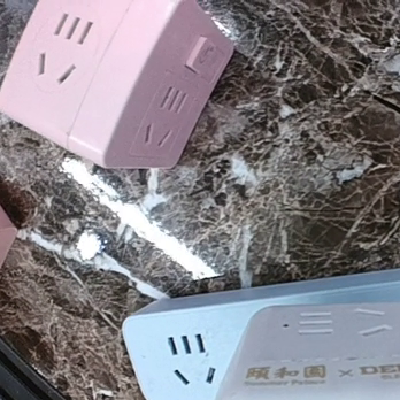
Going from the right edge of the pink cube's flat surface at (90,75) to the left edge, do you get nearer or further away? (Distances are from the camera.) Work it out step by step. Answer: Normal (right, down, forward): x=-0.35, y=0.06, z=-0.93
Result: Further away
